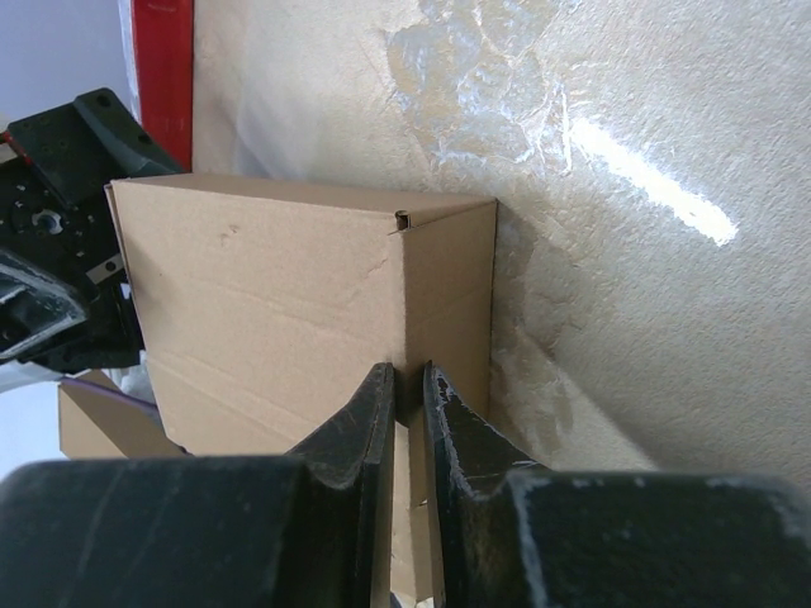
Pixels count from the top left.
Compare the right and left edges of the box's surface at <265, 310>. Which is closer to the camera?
right
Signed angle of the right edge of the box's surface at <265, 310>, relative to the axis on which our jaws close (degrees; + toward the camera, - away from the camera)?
38
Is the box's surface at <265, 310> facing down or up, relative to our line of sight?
down
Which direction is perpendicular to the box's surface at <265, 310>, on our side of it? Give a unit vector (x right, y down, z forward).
(-0.63, 0.28, -0.72)
